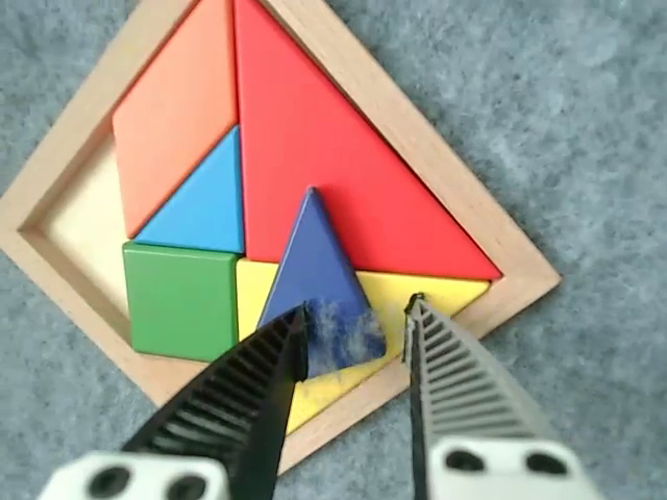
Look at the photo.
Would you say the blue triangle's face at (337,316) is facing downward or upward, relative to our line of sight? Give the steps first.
Normal (right, down, forward): [-0.13, 0.10, -0.99]
Result: down

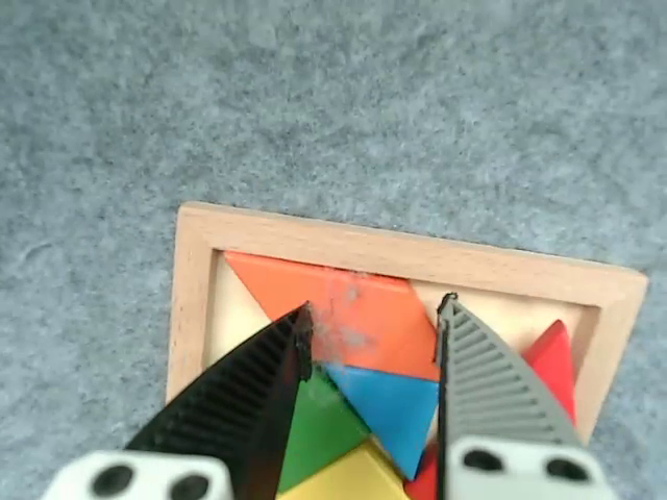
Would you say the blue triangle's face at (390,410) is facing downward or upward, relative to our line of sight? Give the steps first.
Normal (right, down, forward): [-0.02, 0.27, -0.96]
Result: down

